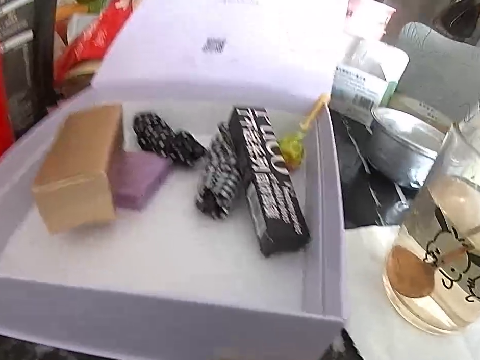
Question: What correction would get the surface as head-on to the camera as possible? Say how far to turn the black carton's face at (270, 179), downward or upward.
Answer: Turn it 42° downward

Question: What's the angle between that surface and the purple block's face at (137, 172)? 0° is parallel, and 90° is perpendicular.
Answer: 13°

